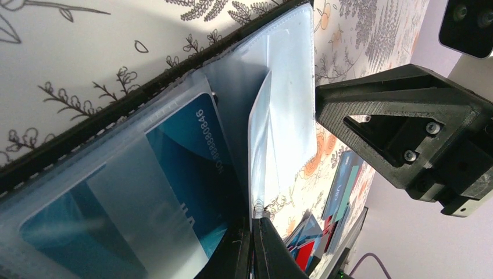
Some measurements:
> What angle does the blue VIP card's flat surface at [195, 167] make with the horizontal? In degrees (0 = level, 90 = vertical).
3°
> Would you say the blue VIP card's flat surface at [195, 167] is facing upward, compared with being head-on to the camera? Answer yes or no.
No
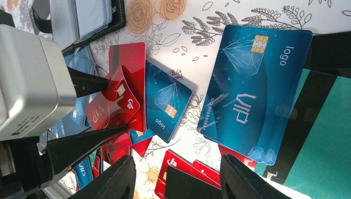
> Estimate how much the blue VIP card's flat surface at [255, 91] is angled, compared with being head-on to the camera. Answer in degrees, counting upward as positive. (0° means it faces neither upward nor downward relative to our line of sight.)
-1
